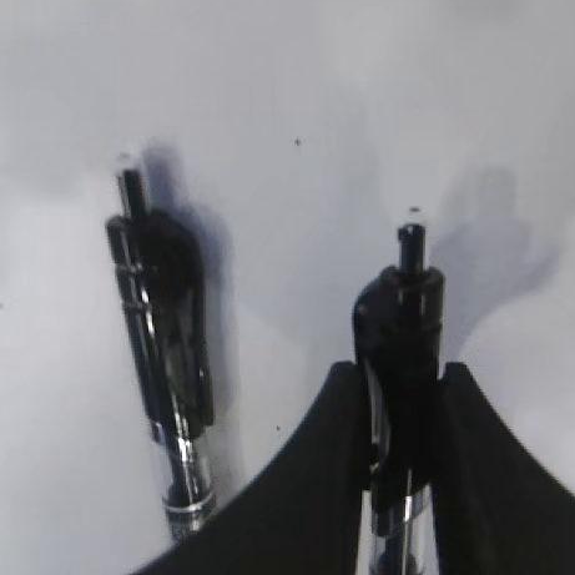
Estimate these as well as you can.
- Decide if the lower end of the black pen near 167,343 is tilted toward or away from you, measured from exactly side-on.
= Away.
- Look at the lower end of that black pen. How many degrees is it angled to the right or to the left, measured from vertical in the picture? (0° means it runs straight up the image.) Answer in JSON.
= {"direction": "right", "degrees": 8}
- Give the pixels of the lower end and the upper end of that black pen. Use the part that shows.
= 195,535 and 140,161
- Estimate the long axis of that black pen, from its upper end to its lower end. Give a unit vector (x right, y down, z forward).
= x=0.05, y=0.88, z=0.47
